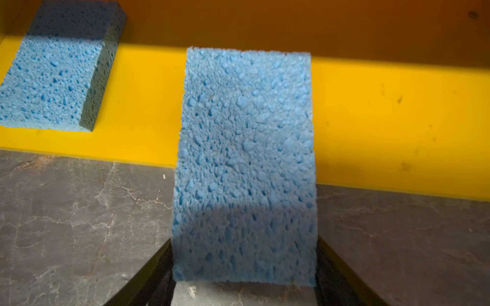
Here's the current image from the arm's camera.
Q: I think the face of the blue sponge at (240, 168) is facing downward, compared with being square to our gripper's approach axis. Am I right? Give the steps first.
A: Normal (right, down, forward): (0.02, -0.19, -0.98)
Fingers: (-0.03, -0.47, 0.88)
Result: No
